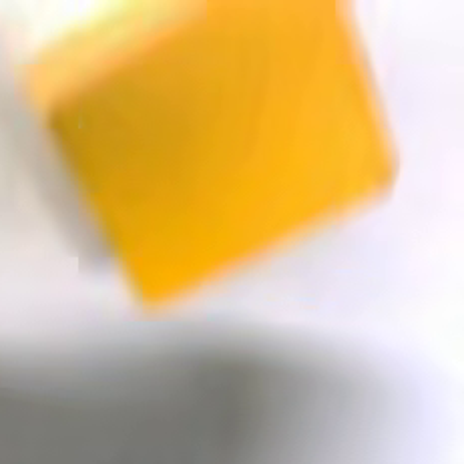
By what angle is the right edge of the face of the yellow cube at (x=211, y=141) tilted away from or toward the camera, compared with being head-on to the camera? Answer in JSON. {"direction": "away", "degrees": 17}
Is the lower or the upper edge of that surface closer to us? The upper edge.
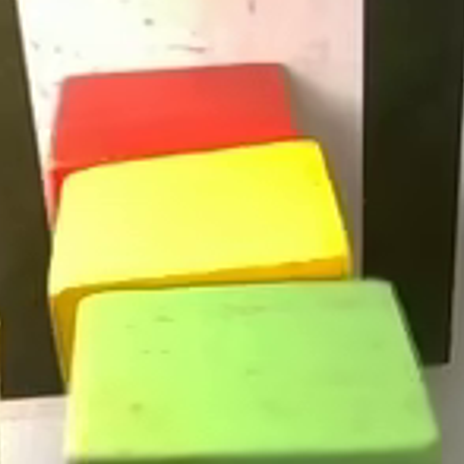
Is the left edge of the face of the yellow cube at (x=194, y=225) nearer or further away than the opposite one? Further away.
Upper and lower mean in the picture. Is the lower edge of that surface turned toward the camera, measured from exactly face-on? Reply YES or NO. YES
